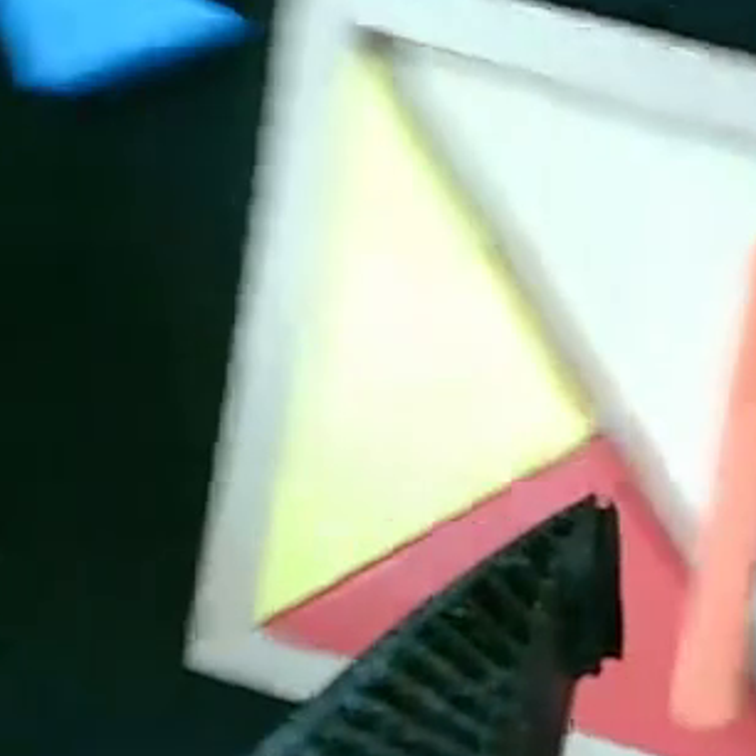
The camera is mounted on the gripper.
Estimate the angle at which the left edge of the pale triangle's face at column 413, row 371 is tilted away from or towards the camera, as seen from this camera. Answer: Away from the camera by 19 degrees.
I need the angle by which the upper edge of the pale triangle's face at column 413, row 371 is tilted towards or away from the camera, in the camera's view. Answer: Towards the camera by 8 degrees.
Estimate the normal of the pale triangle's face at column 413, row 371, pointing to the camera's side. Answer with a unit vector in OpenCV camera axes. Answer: x=-0.34, y=0.14, z=-0.93
